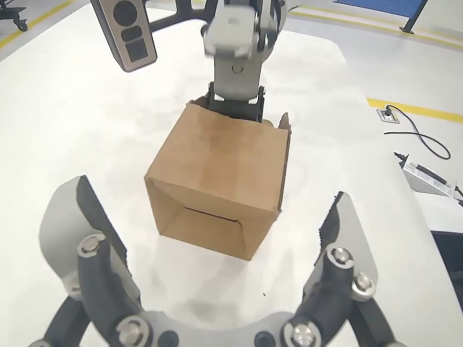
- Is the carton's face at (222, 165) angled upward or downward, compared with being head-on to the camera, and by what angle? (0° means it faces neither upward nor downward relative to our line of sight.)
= up by 41°
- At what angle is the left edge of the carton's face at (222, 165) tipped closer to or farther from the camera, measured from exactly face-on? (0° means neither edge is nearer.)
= closer by 7°
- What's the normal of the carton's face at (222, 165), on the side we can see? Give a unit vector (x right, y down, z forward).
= [0.12, -0.63, -0.77]
